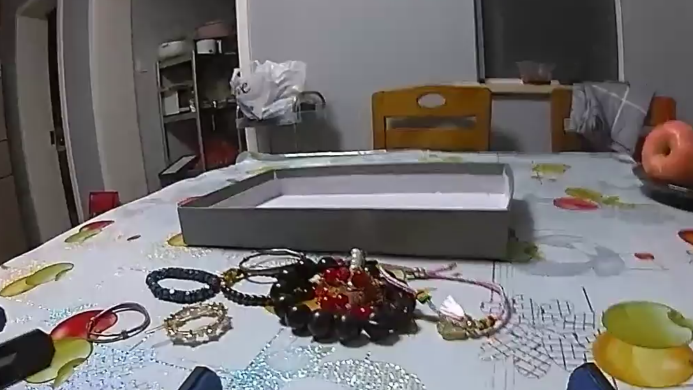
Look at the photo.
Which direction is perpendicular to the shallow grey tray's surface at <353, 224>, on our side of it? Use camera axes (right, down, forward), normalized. x=-0.35, y=0.28, z=-0.89
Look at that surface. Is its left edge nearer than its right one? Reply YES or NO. NO
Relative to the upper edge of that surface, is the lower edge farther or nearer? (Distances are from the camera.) farther
